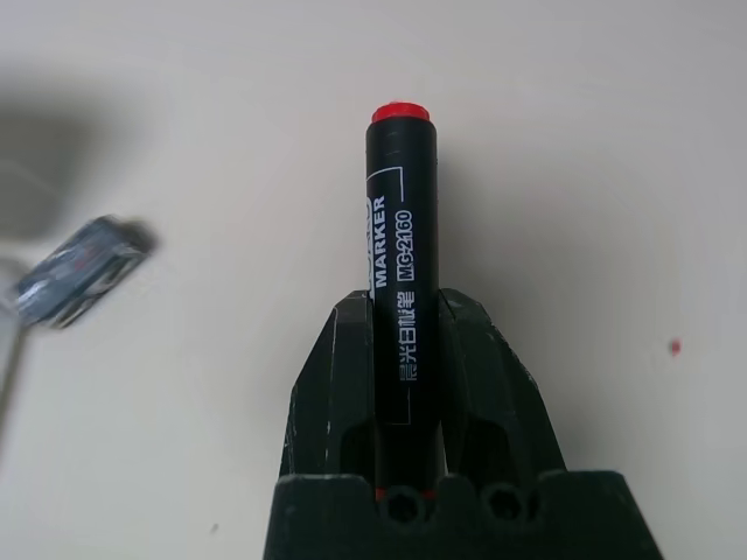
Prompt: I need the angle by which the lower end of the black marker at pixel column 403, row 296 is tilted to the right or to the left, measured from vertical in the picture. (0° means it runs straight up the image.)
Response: 1 deg to the right.

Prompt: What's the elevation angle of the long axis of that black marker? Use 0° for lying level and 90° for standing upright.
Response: 5 deg.

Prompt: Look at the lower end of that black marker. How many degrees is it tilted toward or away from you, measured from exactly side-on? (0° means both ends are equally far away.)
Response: 5 deg toward me.

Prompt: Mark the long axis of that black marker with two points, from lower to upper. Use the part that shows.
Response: column 407, row 495 and column 399, row 102

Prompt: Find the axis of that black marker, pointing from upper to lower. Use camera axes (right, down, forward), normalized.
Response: [0.02, 0.99, -0.11]

